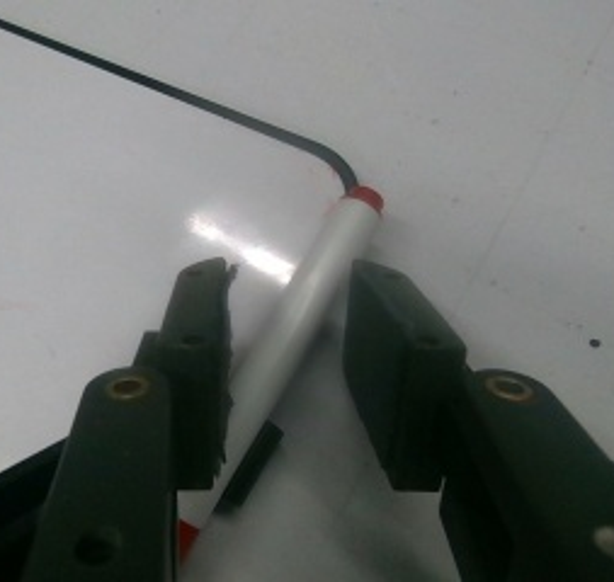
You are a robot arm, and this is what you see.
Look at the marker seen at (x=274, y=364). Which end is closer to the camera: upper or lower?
the lower end
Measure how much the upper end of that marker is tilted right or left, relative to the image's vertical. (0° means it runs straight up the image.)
right by 27°
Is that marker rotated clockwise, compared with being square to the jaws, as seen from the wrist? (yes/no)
yes
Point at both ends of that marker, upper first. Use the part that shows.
(x=366, y=187) and (x=174, y=555)
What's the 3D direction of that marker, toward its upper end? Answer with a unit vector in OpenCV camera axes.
x=0.42, y=-0.82, z=0.39
